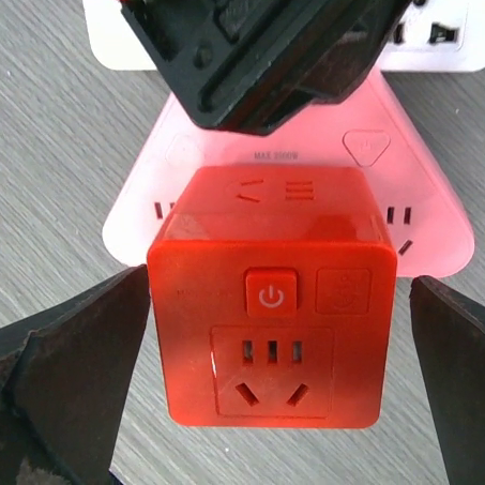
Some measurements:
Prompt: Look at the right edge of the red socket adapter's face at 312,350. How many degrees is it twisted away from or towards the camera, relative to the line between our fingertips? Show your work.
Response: Normal (right, down, forward): (-0.13, 0.37, -0.92)
Line between the fingertips: (1.00, 0.01, -0.10)
Result: 2° towards

